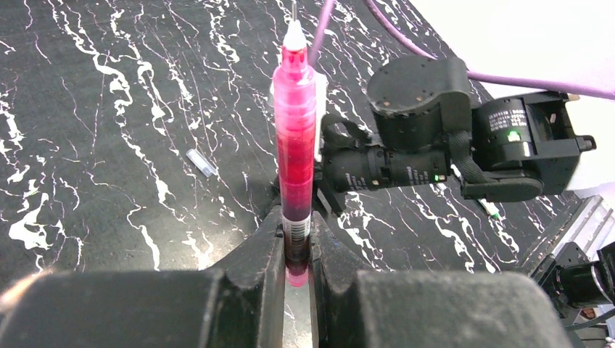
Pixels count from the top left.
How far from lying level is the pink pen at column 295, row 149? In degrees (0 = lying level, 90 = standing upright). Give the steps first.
Ends: upper column 293, row 1; lower column 297, row 286
Axis, lower to upper (right, down, forward): [0.02, -0.69, -0.72]
Up: [0.36, -0.44, -0.82]
Result: 65°
